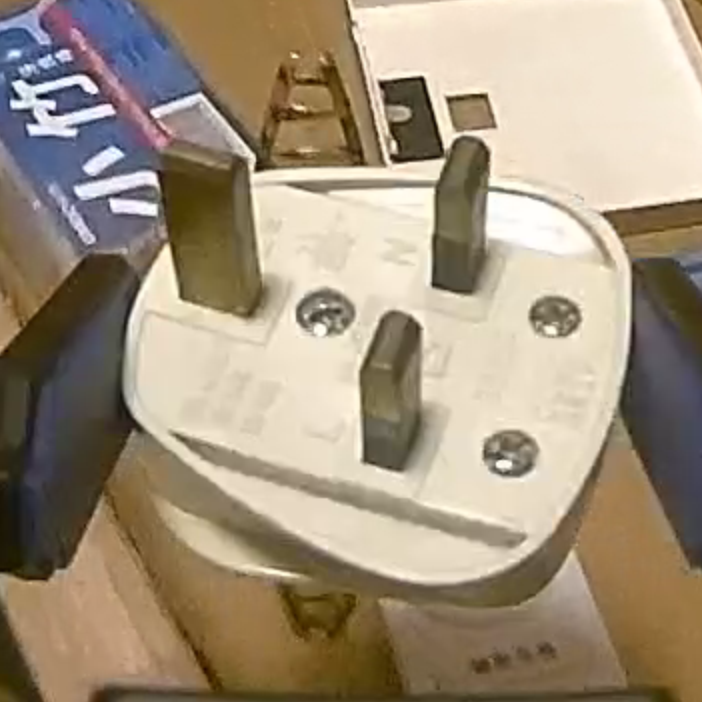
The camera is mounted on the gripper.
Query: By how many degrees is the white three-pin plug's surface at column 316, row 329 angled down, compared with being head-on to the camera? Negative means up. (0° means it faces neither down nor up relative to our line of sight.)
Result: -35
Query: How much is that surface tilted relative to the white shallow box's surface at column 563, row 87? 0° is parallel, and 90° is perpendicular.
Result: 3°
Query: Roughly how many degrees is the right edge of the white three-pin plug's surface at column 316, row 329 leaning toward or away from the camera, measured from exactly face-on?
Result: 4° toward the camera
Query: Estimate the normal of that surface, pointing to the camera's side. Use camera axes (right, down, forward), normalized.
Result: [-0.04, -0.55, -0.83]
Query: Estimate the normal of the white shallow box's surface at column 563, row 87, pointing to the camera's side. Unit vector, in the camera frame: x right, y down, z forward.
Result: [0.01, -0.56, -0.83]
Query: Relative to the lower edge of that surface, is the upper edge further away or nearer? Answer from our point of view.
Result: Further away
